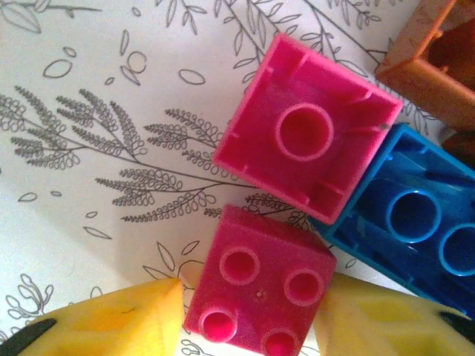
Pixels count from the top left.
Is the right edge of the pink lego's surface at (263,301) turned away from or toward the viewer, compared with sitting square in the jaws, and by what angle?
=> 1° toward
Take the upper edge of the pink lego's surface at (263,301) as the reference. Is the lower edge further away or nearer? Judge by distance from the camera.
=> Further away
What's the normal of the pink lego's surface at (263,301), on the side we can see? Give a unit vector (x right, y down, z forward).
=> (-0.04, 0.13, -0.99)
